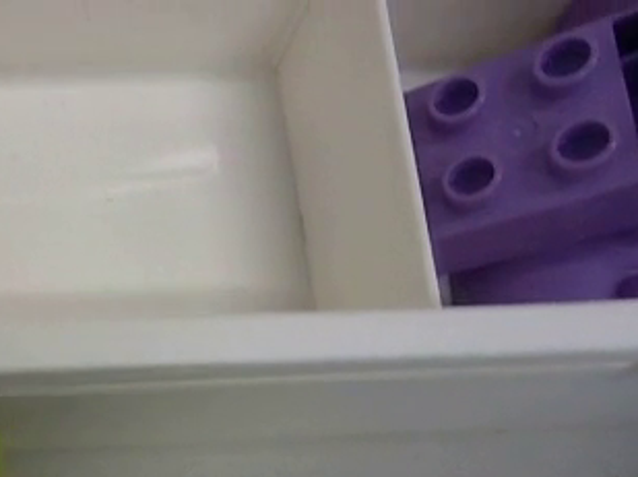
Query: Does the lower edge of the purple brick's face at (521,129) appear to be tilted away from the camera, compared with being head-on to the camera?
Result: no
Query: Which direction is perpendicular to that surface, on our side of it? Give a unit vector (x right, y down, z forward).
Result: [-0.16, -0.31, -0.94]
